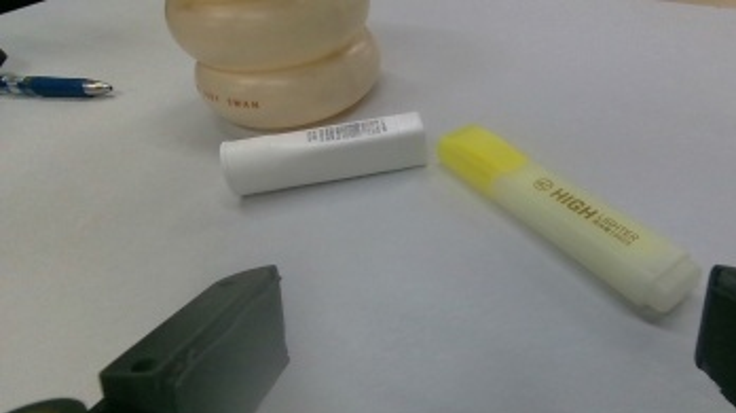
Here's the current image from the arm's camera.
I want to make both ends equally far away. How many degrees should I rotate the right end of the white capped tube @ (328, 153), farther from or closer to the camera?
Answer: turn it farther from the camera by 3 deg
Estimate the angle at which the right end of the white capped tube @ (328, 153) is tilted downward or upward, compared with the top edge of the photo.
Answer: upward by 10 deg
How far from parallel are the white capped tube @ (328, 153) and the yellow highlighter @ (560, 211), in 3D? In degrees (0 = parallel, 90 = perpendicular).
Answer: 69 deg
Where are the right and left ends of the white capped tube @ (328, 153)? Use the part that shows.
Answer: (425, 136) and (224, 172)
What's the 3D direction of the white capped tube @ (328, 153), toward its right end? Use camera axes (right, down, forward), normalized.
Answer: (0.98, -0.20, 0.00)
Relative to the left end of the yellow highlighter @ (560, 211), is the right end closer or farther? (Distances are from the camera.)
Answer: closer
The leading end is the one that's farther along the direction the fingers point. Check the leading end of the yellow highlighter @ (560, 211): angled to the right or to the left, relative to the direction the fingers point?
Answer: to the left
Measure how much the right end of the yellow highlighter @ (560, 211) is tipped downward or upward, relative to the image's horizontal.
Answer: downward by 35 deg
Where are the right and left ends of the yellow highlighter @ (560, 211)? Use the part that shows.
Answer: (684, 299) and (445, 131)
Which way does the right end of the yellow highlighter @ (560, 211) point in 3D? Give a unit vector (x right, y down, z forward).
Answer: (0.46, 0.49, -0.74)
